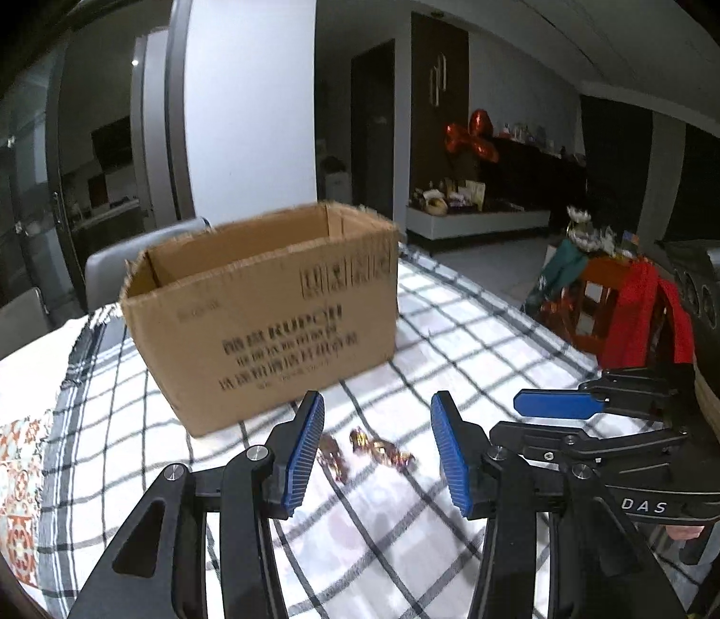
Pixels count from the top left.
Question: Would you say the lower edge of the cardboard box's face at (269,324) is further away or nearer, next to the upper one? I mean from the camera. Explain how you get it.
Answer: Normal (right, down, forward): [0.50, 0.46, -0.73]
Result: Further away.

